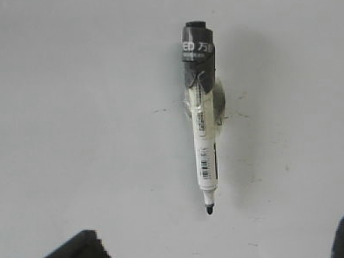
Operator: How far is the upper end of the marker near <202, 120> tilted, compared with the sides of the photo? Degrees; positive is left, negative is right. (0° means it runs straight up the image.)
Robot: 4
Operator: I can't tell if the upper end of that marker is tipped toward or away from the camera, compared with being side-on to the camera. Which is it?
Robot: toward
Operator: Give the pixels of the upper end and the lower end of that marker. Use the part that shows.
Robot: <195, 21> and <209, 214>
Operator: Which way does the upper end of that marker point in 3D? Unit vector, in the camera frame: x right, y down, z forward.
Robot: (-0.09, -0.94, -0.33)
